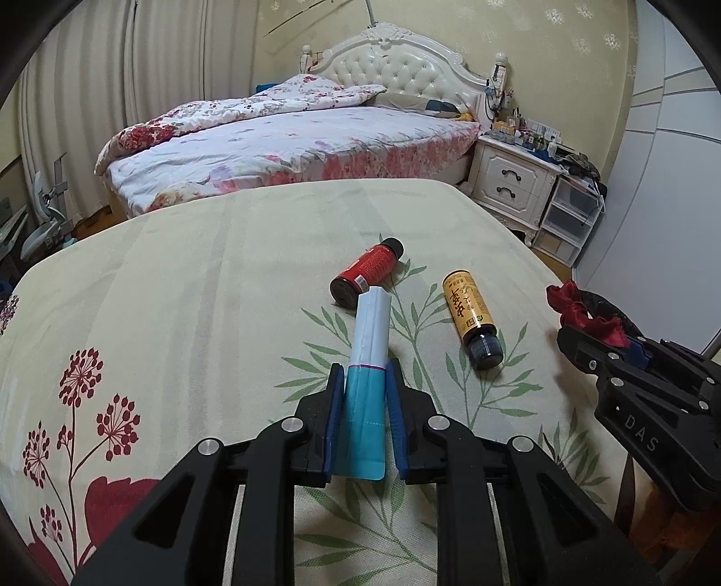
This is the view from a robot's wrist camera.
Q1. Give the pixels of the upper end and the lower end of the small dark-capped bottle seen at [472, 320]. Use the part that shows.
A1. [452, 272] and [489, 368]

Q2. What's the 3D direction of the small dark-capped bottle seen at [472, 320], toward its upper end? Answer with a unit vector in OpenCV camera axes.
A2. (-0.10, -0.75, 0.65)

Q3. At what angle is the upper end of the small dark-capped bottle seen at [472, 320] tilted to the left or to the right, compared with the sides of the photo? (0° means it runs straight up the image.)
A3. 21° left

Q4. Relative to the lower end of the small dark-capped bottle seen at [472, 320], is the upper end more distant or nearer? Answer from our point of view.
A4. More distant

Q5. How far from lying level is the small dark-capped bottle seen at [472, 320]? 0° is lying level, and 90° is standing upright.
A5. 6°

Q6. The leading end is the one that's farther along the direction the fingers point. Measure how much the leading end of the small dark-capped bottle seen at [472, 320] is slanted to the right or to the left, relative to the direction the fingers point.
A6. 7° left

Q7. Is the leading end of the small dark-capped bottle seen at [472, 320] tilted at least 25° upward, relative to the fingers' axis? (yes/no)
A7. Yes

